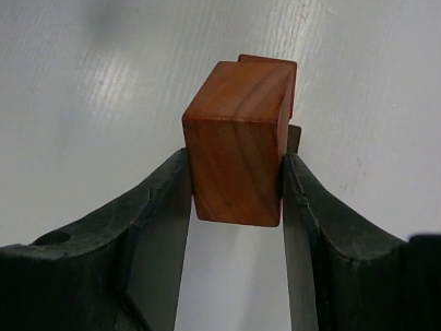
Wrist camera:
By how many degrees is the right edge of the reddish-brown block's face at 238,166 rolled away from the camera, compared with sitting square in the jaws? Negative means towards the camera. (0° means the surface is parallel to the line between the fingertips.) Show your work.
Normal (right, down, forward): (-0.21, 0.58, -0.79)
Line between the fingertips: (1.00, 0.01, -0.09)
Result: -8
